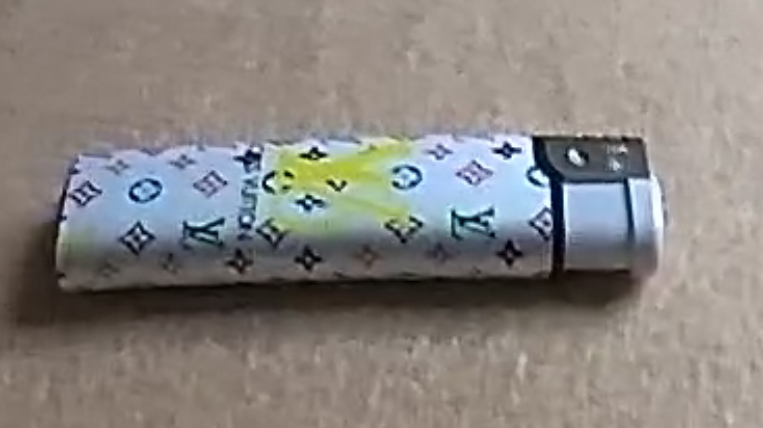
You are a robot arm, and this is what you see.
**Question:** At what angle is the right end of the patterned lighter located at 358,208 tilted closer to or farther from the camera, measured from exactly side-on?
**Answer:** 5 degrees closer.

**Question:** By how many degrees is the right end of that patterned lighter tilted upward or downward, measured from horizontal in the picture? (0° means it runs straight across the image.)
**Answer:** 2 degrees up.

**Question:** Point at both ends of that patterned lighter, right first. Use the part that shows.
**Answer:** 662,205 and 55,228

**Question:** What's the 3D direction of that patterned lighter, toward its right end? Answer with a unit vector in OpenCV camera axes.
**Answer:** [1.00, -0.02, -0.07]

